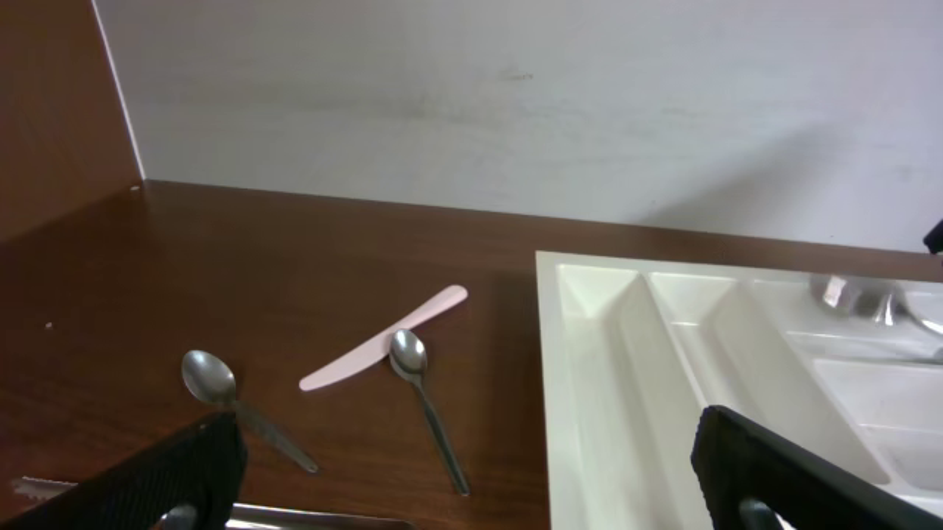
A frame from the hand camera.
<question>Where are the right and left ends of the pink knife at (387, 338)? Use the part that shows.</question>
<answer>(463, 286) and (304, 394)</answer>
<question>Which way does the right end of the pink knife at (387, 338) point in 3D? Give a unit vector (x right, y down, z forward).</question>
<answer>x=0.60, y=-0.39, z=0.70</answer>
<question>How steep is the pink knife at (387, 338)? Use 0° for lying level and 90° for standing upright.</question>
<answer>1°</answer>
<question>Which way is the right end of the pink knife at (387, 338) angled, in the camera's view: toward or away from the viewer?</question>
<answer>Away from the viewer</answer>
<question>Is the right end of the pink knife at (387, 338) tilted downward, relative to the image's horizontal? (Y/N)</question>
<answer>N</answer>
